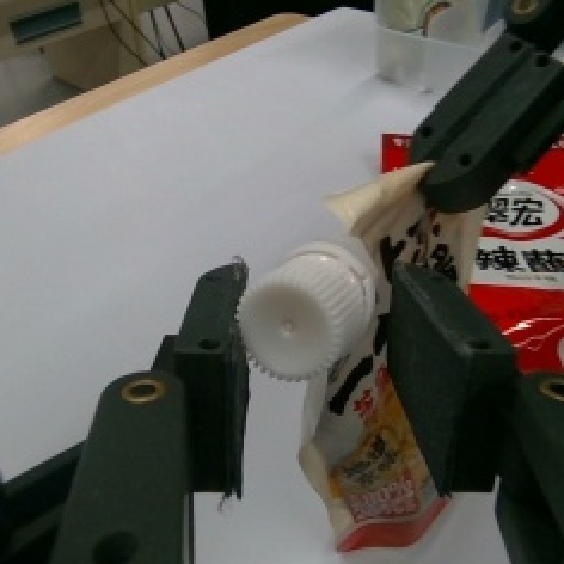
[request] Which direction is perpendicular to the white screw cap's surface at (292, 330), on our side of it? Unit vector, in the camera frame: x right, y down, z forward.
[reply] x=-0.14, y=0.30, z=-0.94
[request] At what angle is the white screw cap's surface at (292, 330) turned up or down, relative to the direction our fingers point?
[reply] 0°
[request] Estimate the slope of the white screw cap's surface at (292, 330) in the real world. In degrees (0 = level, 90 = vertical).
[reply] 64°
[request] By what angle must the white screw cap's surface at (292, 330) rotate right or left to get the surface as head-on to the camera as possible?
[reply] turn it right by 8°
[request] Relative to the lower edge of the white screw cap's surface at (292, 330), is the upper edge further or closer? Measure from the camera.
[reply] closer
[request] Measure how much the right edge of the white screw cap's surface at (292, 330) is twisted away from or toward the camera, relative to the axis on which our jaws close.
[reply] toward the camera by 10°
